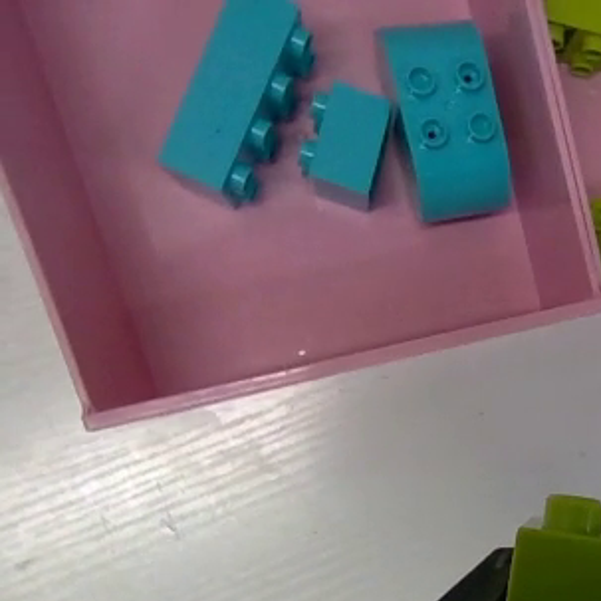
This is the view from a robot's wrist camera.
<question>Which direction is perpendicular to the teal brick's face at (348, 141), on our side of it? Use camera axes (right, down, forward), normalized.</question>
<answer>[-0.08, -0.08, -0.99]</answer>
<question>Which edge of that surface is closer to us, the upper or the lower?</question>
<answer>lower</answer>
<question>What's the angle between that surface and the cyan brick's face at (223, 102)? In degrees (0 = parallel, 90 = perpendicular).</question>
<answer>1°</answer>
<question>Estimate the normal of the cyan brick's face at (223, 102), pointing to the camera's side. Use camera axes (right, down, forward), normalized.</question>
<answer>[-0.09, -0.08, -0.99]</answer>
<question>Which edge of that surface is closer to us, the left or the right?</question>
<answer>right</answer>
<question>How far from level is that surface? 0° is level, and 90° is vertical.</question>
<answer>1°</answer>
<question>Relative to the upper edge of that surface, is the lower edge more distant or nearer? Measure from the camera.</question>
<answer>nearer</answer>
